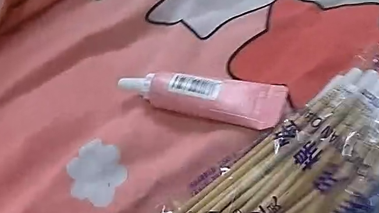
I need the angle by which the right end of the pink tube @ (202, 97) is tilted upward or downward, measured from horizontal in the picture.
Down by 10°
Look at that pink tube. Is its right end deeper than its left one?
No
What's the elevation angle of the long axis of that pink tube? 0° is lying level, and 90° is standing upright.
6°
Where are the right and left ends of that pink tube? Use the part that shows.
(287, 113) and (117, 83)
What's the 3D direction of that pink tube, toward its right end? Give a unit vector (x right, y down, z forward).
[0.94, 0.18, -0.28]
